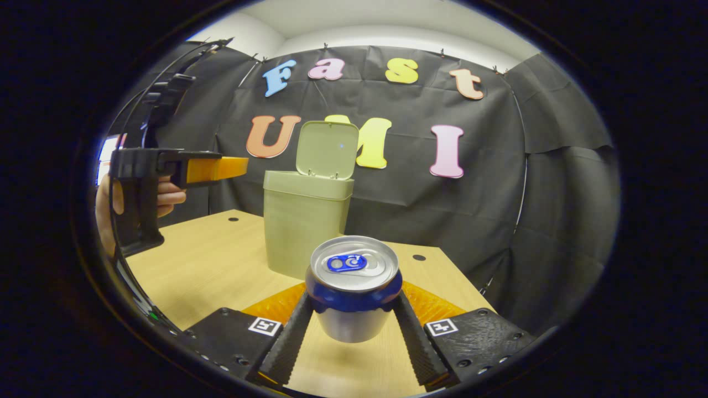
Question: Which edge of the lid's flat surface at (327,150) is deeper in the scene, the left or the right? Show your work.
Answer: Normal (right, down, forward): [-0.10, 0.20, -0.98]
Result: the left edge

